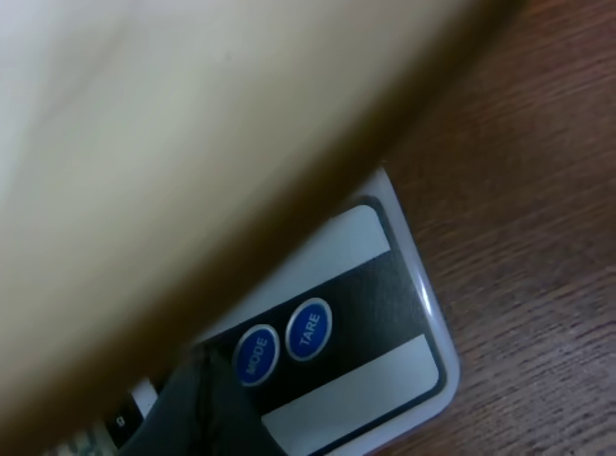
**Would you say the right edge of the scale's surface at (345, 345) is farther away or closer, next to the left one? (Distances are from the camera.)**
farther away

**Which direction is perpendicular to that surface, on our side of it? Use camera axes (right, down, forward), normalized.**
x=0.33, y=0.02, z=-0.94

